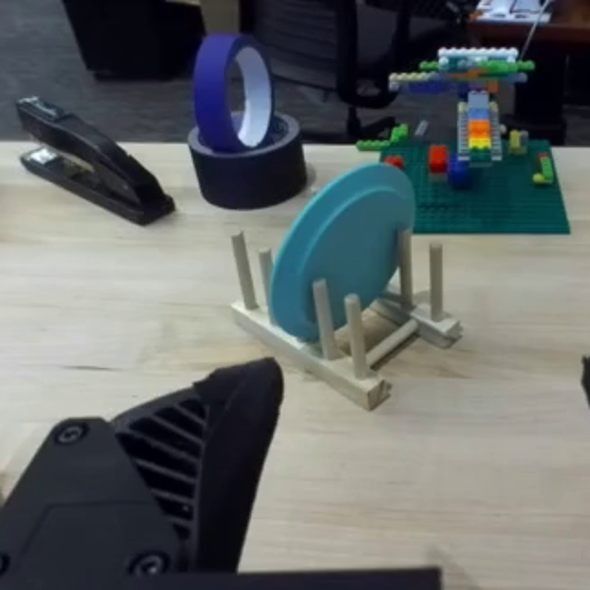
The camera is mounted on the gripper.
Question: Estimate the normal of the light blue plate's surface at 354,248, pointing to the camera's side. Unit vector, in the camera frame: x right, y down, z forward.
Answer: x=0.64, y=0.50, z=-0.58

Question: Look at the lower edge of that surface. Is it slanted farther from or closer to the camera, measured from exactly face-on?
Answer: farther from the camera

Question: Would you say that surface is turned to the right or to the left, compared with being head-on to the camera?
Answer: to the right

